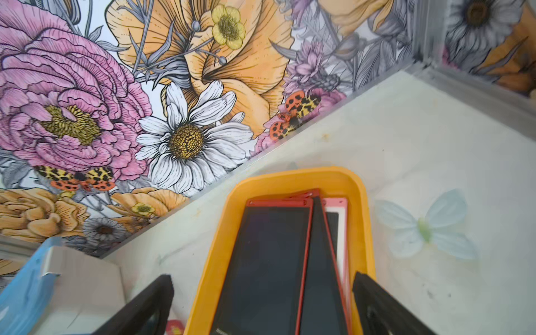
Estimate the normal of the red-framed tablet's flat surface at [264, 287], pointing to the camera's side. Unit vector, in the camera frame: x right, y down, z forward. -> [-0.48, -0.60, -0.64]
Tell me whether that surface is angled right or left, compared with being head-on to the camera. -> Left.
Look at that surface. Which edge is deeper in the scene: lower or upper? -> Upper.
